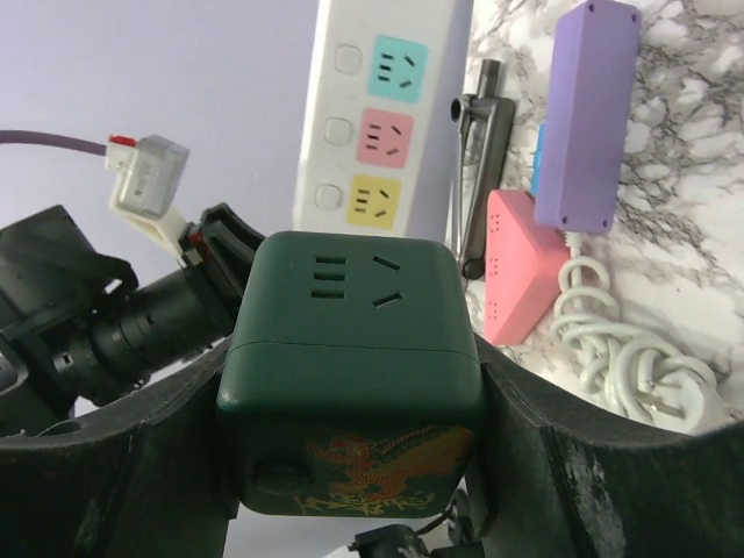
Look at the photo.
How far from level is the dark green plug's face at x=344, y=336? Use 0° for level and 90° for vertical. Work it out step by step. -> Normal (right, down, forward): x=0.08, y=-0.74, z=-0.66
Up: x=-0.96, y=-0.03, z=-0.28
Result: 82°
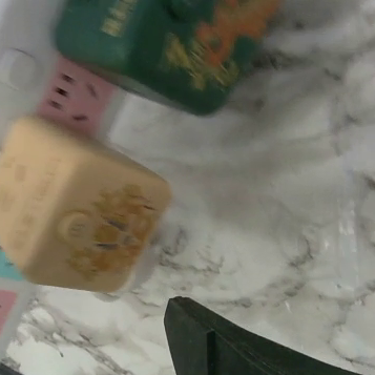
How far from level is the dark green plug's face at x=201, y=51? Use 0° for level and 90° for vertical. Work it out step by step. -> Normal (right, down, forward): x=0.56, y=0.42, z=-0.72
Up: x=-0.55, y=0.25, z=-0.80
Result: 68°
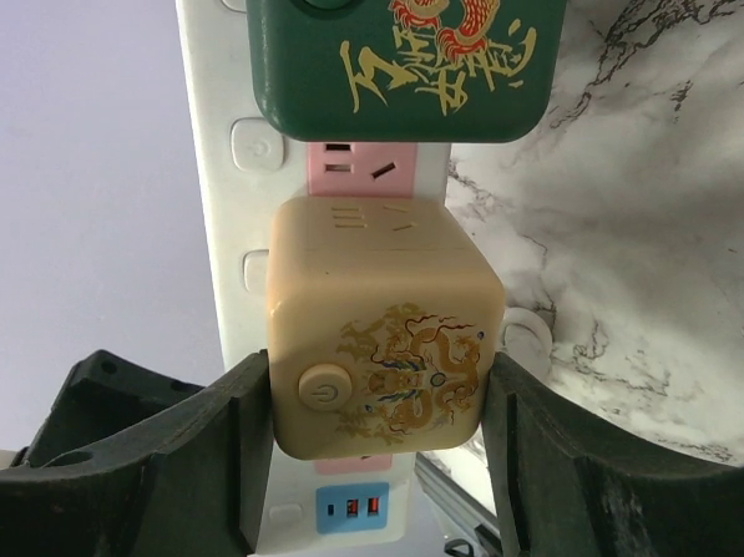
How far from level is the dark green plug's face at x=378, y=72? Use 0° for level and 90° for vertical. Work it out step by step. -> Normal (right, down, forward): x=0.02, y=0.39, z=-0.92
Up: x=-0.87, y=0.42, z=-0.27
Result: 67°
